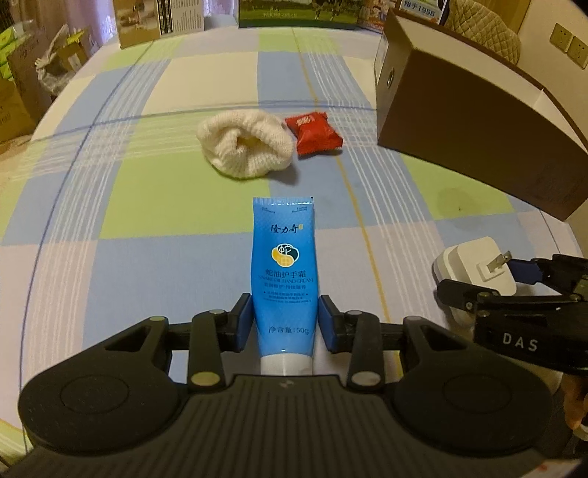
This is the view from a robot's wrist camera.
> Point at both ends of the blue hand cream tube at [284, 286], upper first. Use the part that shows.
[282, 197] and [285, 375]
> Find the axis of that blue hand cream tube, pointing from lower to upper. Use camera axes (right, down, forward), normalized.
[-0.03, -0.87, 0.49]
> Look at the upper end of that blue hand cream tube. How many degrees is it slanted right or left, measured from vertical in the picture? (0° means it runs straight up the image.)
1° left.
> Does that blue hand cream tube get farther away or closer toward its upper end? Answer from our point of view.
Farther away.
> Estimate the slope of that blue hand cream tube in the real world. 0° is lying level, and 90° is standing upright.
0°.
